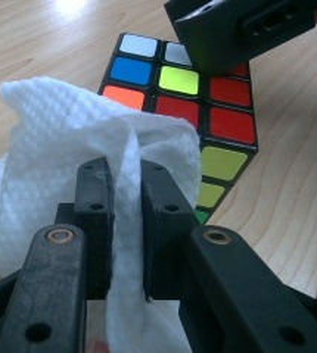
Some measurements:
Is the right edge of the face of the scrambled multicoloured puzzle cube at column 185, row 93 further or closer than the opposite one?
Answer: Further
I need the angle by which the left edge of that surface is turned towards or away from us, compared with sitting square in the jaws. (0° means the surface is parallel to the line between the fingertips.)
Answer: 3° towards
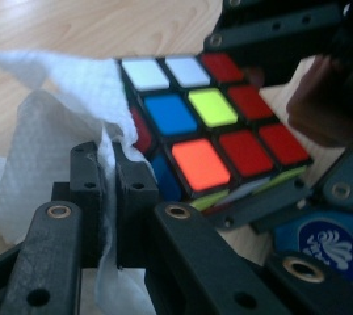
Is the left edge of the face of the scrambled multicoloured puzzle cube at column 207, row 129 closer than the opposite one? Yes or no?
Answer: Yes
